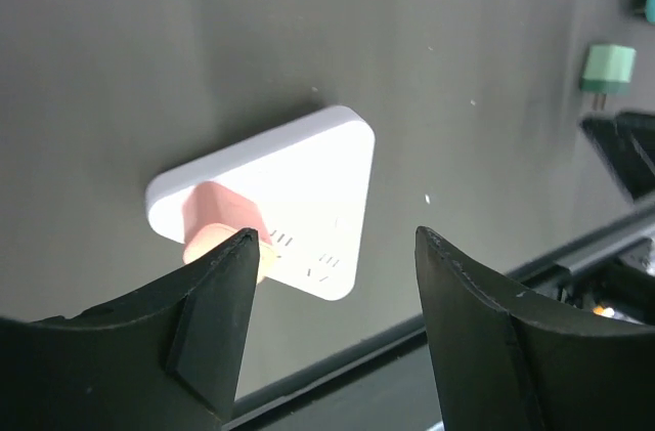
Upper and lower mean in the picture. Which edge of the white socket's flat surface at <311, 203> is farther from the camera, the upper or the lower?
lower
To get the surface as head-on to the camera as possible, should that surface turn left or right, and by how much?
turn it 24° left
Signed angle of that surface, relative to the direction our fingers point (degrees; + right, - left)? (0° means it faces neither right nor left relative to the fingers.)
26
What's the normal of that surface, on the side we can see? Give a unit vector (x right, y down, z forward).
x=0.40, y=0.50, z=-0.77
